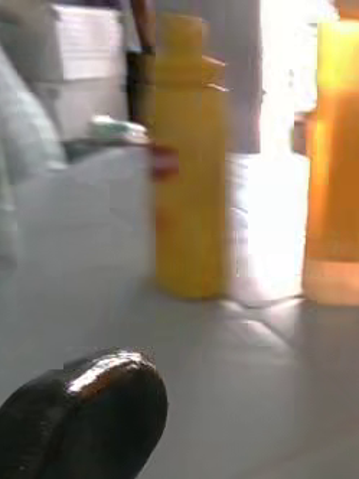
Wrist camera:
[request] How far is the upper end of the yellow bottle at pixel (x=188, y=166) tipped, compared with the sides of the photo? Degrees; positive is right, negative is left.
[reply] -2
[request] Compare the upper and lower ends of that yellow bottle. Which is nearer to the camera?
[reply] Upper.
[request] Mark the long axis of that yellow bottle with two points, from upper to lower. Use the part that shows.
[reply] (x=184, y=16) and (x=192, y=298)
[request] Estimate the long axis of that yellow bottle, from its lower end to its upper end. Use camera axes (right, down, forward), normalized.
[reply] x=-0.02, y=-0.96, z=-0.28
